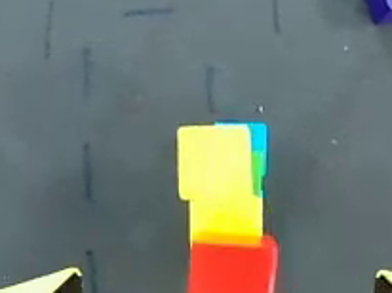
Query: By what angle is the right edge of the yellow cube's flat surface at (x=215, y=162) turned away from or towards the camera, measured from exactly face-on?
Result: 2° towards the camera.
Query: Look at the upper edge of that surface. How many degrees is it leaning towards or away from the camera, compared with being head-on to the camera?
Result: 1° away from the camera.
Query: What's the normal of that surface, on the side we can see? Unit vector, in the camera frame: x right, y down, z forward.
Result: x=-0.08, y=-0.05, z=-1.00
